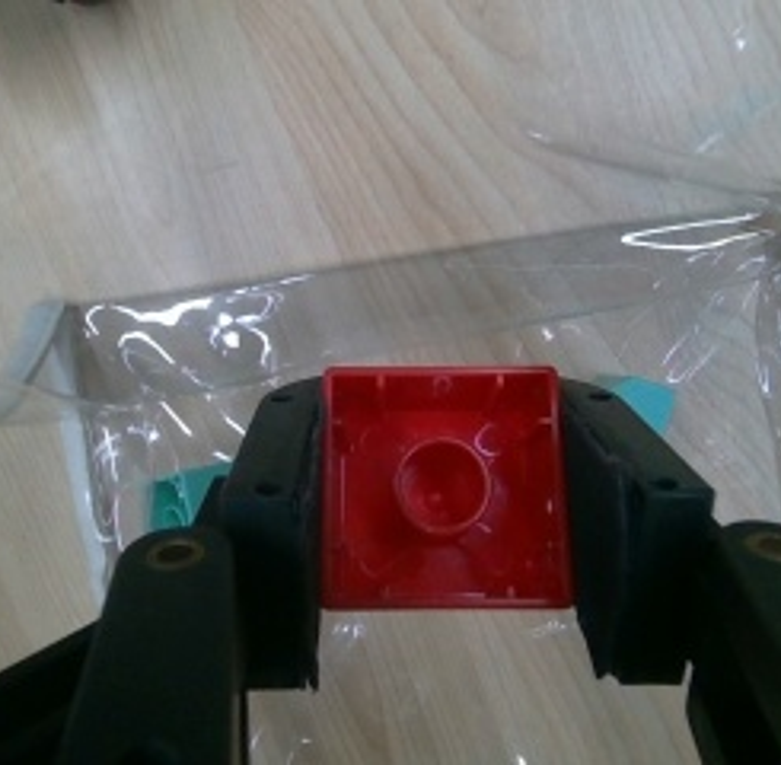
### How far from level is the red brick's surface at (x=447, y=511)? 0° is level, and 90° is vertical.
21 deg

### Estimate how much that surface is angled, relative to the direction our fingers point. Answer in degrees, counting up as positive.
35

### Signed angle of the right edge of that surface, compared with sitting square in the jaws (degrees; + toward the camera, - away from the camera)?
4

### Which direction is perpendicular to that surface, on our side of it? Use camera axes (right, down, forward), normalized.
x=-0.04, y=-0.30, z=-0.95

